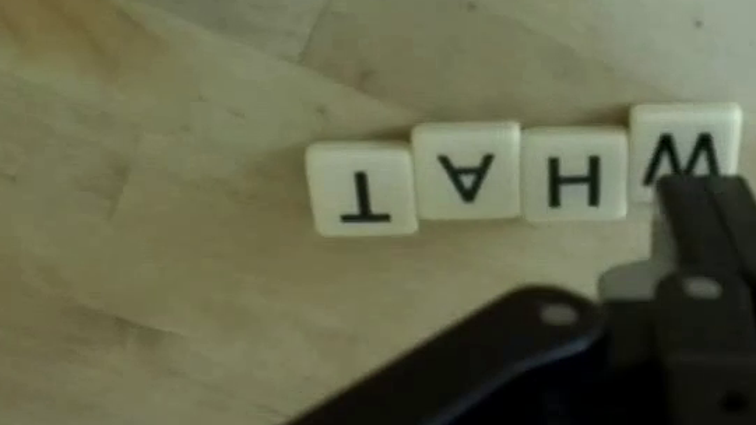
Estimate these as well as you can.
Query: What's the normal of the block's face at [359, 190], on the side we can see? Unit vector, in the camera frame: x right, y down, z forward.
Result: x=-0.10, y=0.58, z=-0.81
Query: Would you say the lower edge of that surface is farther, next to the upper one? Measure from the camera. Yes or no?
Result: Yes
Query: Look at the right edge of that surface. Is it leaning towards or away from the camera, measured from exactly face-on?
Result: Towards
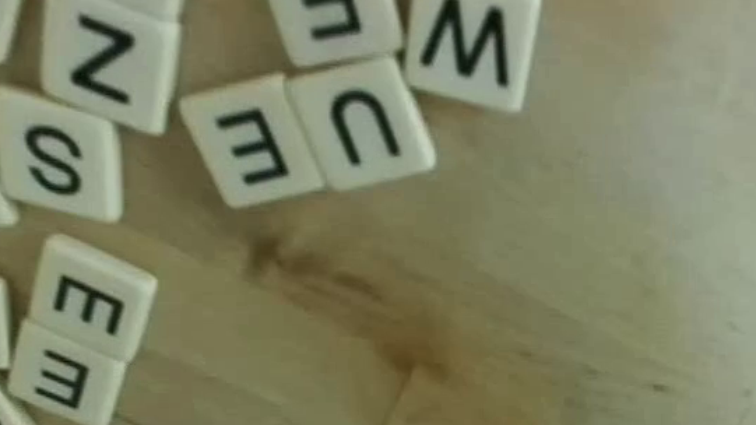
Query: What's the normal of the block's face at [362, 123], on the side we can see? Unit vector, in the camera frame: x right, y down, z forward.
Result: x=-0.28, y=0.41, z=-0.87
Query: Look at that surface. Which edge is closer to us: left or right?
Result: Right
